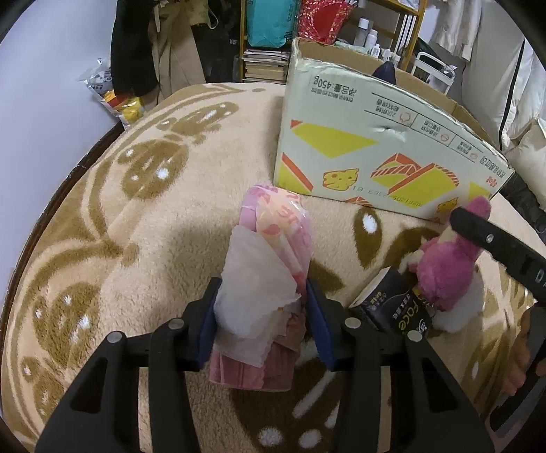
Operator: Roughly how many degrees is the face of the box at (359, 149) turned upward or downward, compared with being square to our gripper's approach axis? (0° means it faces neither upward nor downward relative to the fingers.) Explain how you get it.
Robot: Normal (right, down, forward): x=-0.09, y=0.85, z=-0.52
Fingers: x=-0.05, y=-0.26, z=0.96
Result: Down by 44 degrees.
